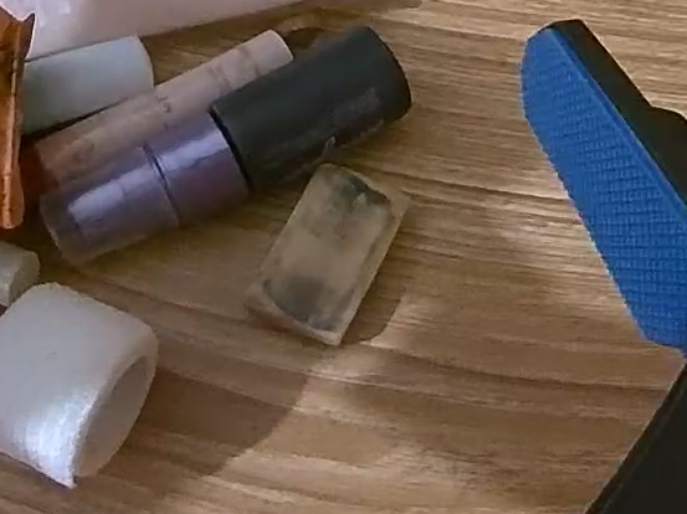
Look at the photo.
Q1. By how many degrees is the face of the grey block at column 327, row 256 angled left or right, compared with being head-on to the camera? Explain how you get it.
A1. Normal (right, down, forward): [0.07, -0.28, -0.96]
Result: 3° right

